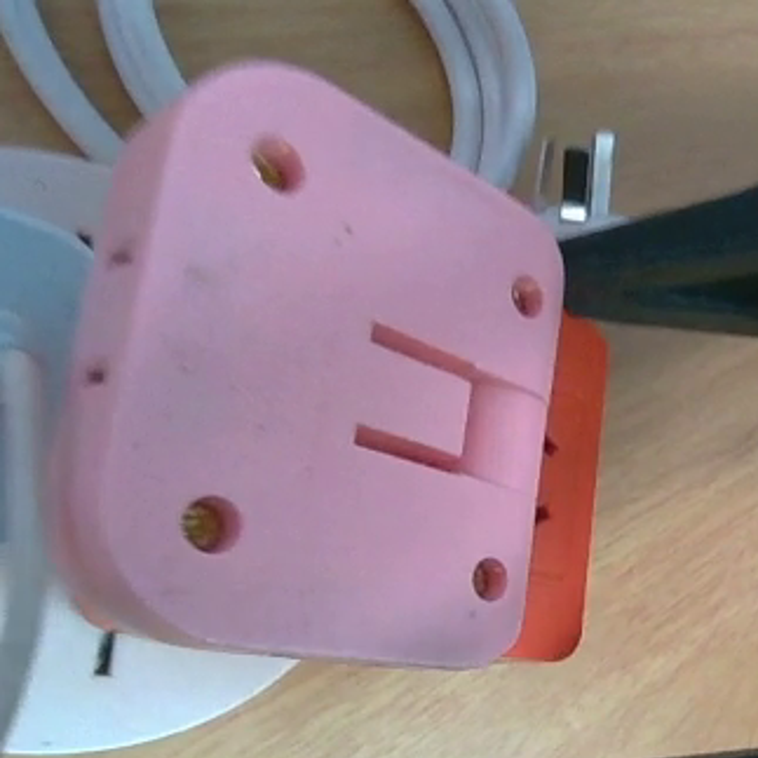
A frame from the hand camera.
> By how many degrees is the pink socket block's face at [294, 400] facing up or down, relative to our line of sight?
up by 9°
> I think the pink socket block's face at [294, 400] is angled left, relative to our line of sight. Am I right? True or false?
false
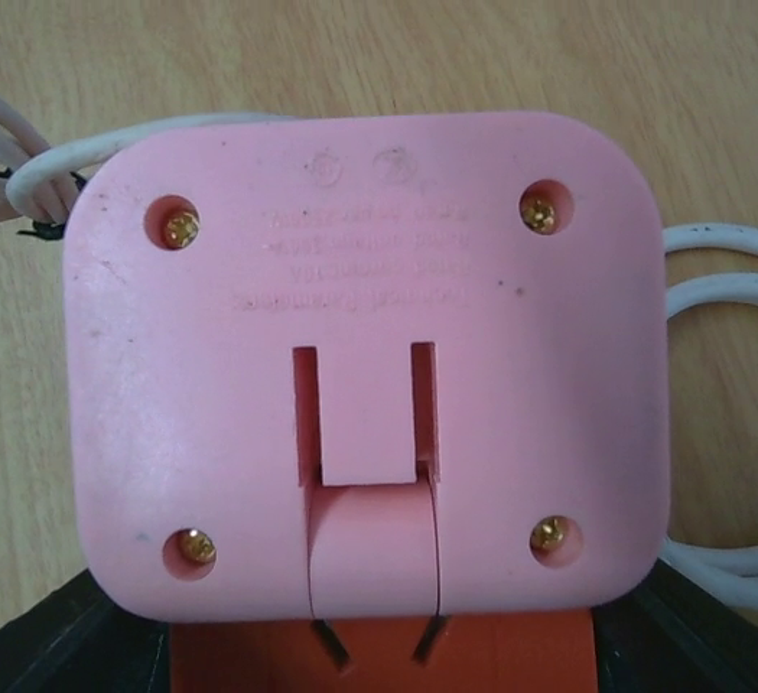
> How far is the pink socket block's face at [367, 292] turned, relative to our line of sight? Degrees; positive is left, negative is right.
2
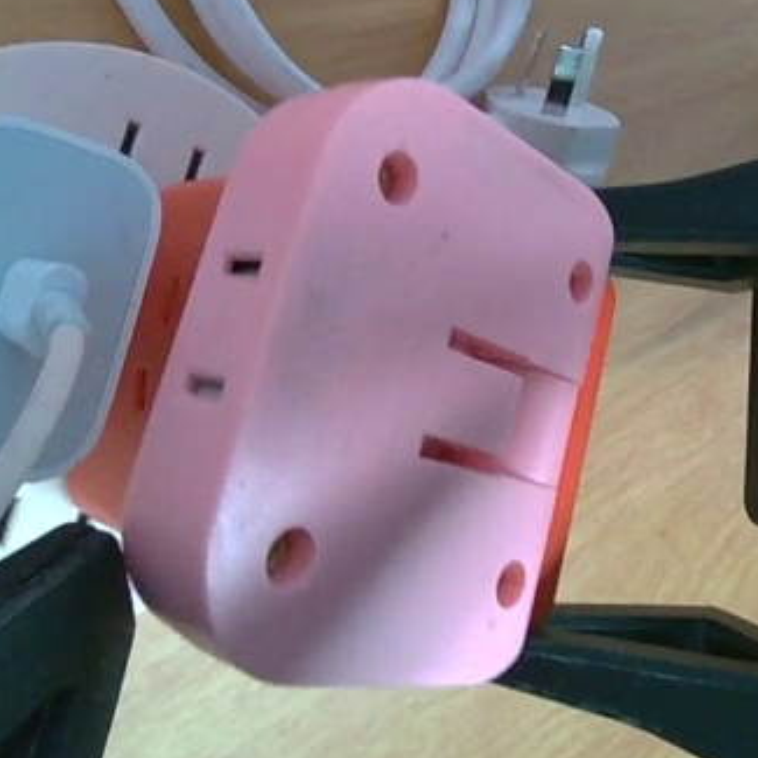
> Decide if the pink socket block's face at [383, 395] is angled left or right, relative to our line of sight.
right
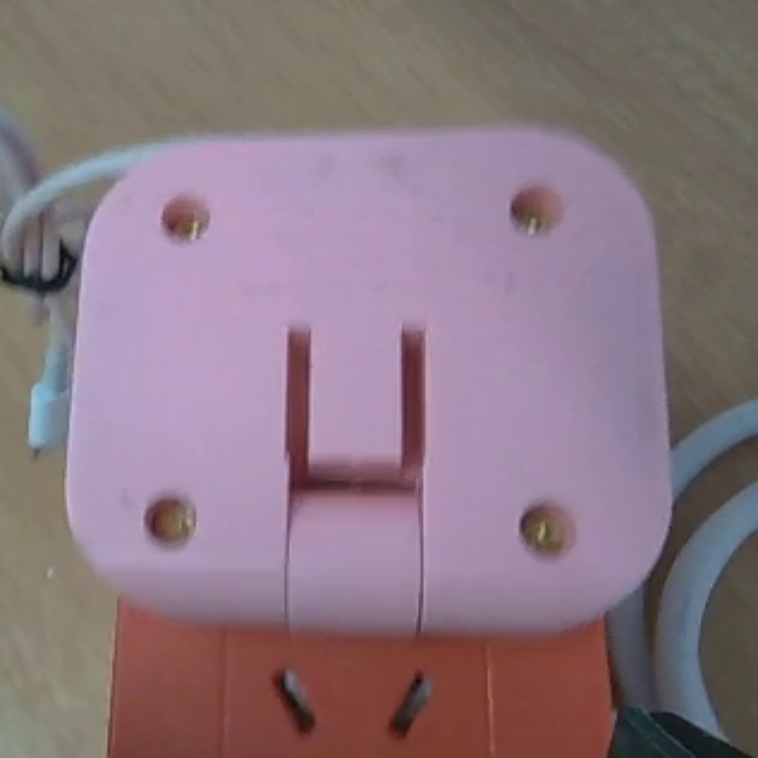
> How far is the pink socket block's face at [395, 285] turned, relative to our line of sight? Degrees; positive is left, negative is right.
-3
